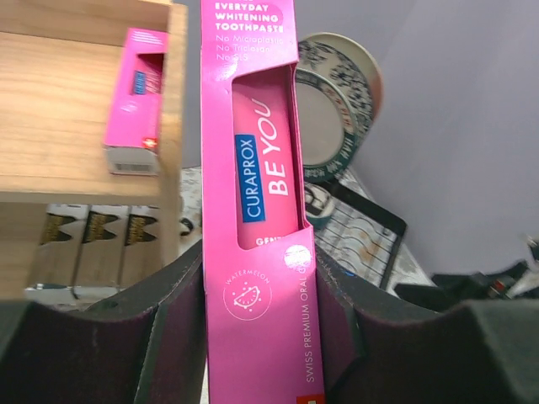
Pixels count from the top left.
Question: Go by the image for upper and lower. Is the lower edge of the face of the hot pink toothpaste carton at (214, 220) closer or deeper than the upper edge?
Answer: closer

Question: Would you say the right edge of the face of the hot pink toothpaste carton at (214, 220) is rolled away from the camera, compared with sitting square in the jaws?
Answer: yes

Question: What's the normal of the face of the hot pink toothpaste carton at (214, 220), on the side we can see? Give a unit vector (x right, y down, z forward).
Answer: [0.17, -0.21, -0.96]

